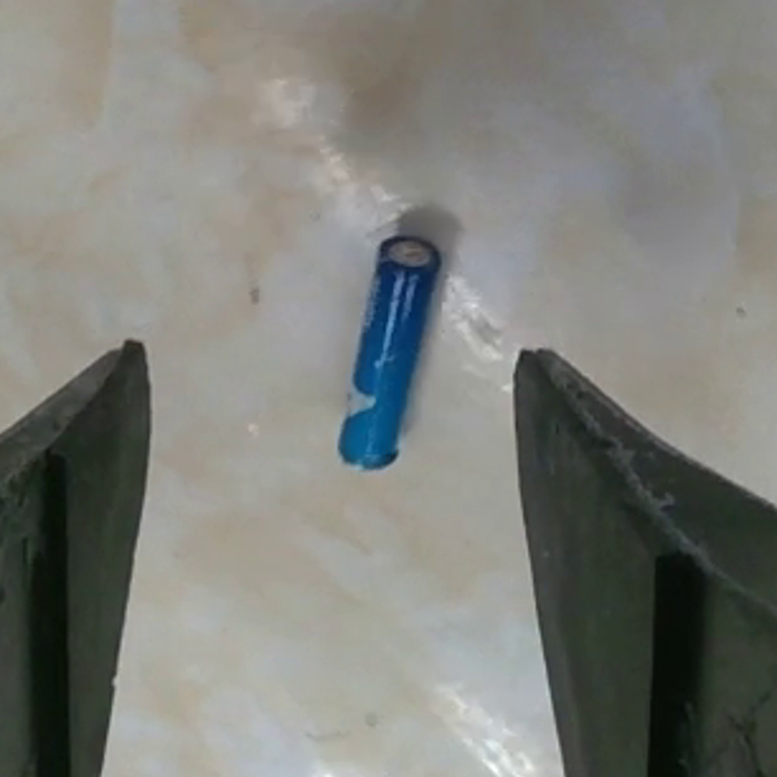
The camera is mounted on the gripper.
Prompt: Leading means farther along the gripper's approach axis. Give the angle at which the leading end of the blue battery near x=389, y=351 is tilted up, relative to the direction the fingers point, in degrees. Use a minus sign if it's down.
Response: 64

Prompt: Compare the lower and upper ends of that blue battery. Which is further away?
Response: lower

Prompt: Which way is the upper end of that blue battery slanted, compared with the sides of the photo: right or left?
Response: right

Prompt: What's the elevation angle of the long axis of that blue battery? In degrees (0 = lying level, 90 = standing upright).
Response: 7 degrees

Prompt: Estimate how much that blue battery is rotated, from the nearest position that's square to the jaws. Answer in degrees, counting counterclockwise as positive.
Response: -11

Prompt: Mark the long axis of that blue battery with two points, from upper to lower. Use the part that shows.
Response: x=415, y=236 and x=362, y=468

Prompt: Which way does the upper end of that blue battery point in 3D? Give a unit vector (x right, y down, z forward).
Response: [0.19, -0.83, -0.53]

